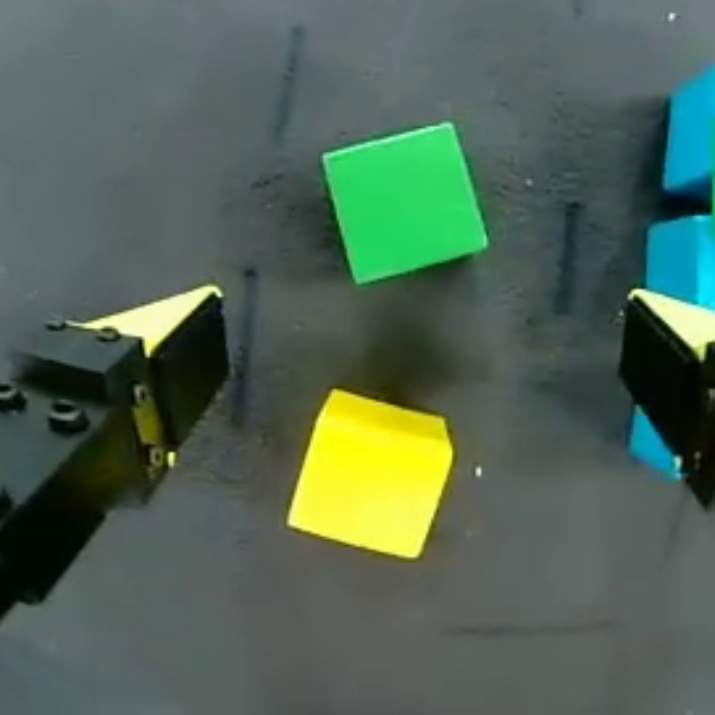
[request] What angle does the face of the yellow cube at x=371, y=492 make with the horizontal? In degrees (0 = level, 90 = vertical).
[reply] 1°
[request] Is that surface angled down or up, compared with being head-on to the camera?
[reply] Down
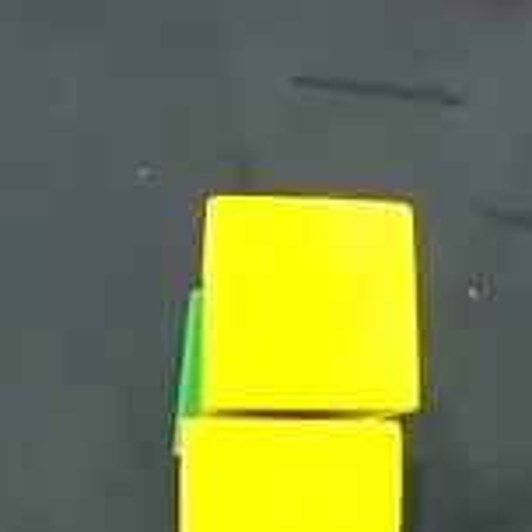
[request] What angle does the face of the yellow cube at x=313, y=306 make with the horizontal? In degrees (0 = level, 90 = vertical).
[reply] 1°
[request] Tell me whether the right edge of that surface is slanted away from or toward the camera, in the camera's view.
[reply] Away from the camera
